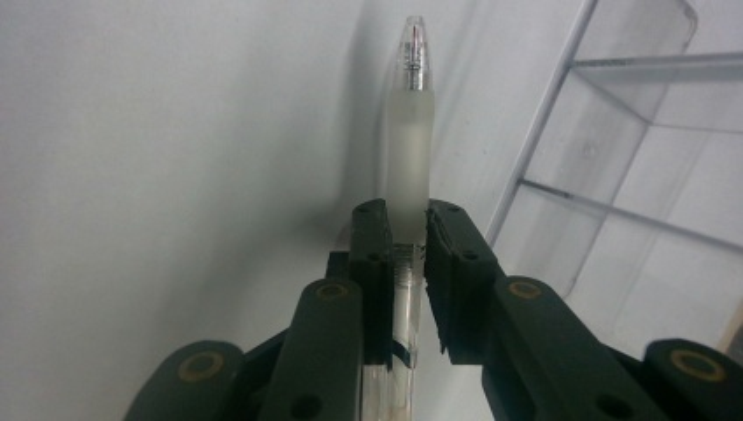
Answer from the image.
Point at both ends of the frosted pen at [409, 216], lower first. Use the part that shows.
[403, 419] and [414, 16]
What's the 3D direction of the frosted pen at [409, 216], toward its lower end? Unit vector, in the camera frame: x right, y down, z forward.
(0.00, 0.97, 0.23)
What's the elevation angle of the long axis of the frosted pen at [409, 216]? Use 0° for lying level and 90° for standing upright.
5°
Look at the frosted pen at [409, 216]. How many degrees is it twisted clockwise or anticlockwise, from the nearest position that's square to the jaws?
0°
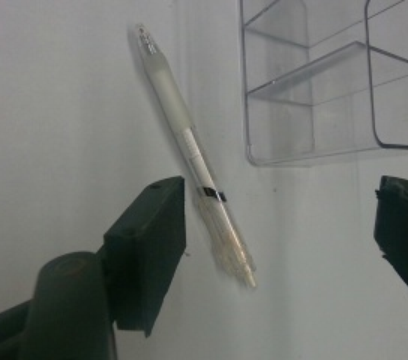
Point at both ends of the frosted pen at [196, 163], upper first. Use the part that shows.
[142, 24] and [246, 290]
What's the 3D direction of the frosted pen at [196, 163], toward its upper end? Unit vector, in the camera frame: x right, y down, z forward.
(-0.35, -0.92, -0.17)
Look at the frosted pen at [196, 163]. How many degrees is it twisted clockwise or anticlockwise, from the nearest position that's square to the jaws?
19° anticlockwise
